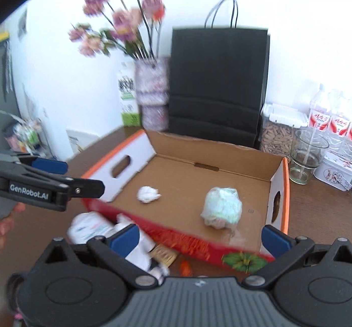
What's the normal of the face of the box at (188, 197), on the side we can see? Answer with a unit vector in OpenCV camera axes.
x=-0.07, y=-0.81, z=-0.58

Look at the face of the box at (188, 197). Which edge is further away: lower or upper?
upper

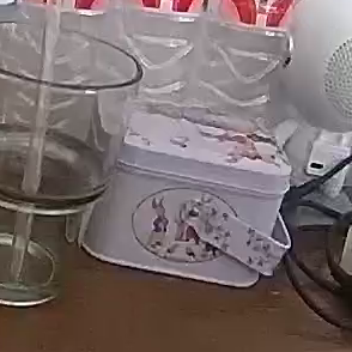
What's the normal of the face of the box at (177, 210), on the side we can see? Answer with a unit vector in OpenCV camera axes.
x=0.13, y=0.39, z=-0.91

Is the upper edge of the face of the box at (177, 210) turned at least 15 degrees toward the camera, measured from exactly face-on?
yes

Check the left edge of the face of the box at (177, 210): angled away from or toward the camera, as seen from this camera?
toward

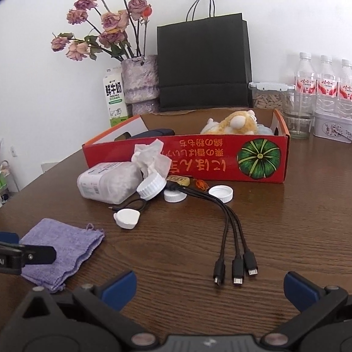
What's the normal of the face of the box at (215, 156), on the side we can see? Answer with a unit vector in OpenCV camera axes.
x=-0.29, y=0.48, z=-0.83

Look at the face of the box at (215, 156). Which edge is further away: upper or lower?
lower

